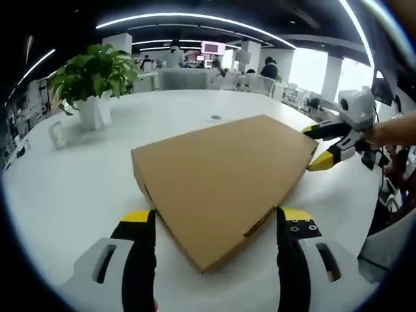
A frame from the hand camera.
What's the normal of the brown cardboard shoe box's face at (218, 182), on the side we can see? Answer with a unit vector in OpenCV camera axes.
x=0.09, y=-0.78, z=-0.61
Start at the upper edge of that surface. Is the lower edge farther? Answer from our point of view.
no
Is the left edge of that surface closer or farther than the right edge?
closer
